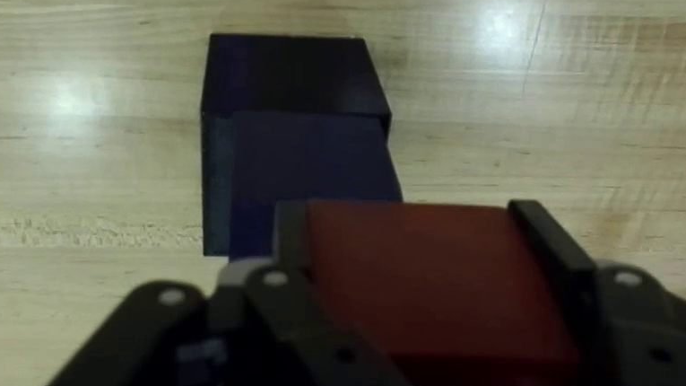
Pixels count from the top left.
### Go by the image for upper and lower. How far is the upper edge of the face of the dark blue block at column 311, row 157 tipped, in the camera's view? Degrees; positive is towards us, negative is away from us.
-55

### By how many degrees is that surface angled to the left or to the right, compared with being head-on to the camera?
3° right.

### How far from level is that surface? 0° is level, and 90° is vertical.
88°.

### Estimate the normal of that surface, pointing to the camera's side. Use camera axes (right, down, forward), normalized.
x=0.06, y=-0.78, z=-0.62

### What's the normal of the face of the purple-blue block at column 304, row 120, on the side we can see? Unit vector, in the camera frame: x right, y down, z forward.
x=0.07, y=-0.81, z=-0.58

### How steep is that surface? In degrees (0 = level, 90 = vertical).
90°.

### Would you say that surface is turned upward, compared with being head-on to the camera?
Yes.

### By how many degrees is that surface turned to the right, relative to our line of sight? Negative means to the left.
5

